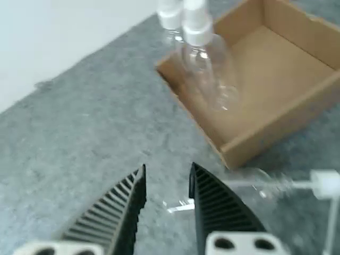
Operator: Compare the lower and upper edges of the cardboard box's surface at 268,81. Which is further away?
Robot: The upper edge.
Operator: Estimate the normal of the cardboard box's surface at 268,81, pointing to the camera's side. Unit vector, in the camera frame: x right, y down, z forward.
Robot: [-0.39, -0.46, -0.80]
